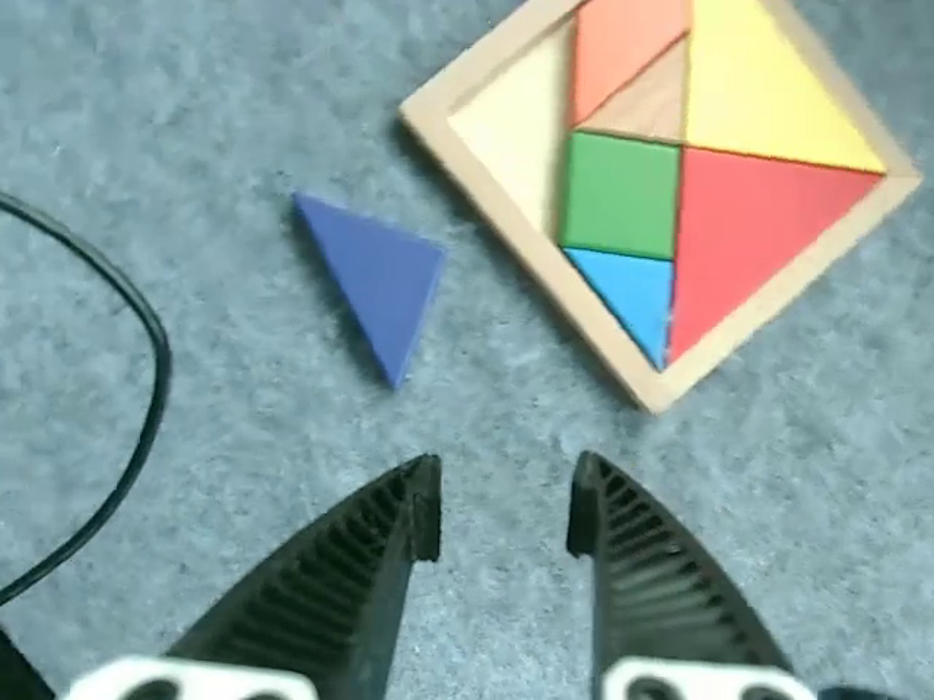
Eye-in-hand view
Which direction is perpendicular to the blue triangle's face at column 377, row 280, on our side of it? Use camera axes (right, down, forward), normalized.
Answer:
x=0.09, y=0.01, z=-1.00
